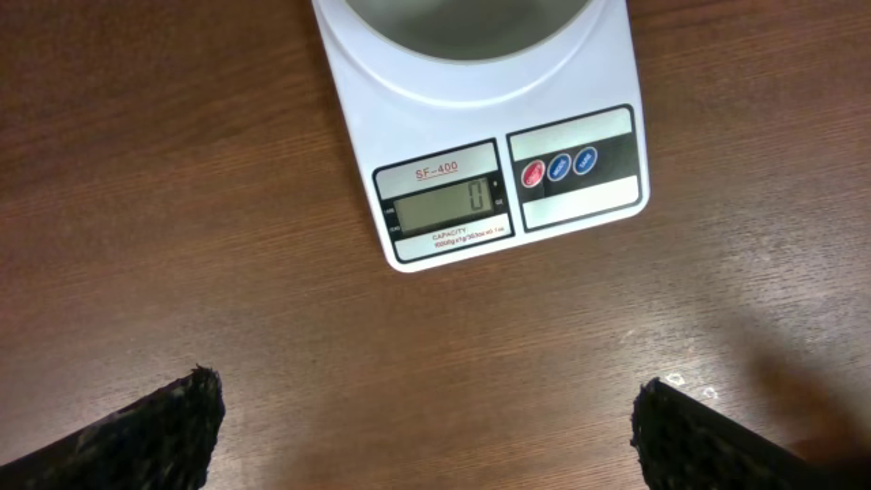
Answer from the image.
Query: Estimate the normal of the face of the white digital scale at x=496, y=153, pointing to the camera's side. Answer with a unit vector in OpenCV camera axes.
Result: (0.04, 0.28, -0.96)
